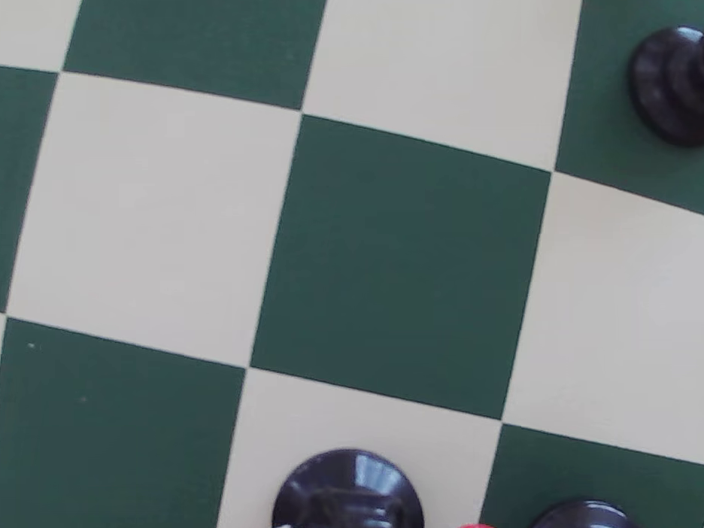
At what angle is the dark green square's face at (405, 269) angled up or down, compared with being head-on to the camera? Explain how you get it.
Normal (right, down, forward): (0.05, -0.02, -1.00)
Result: 1° up
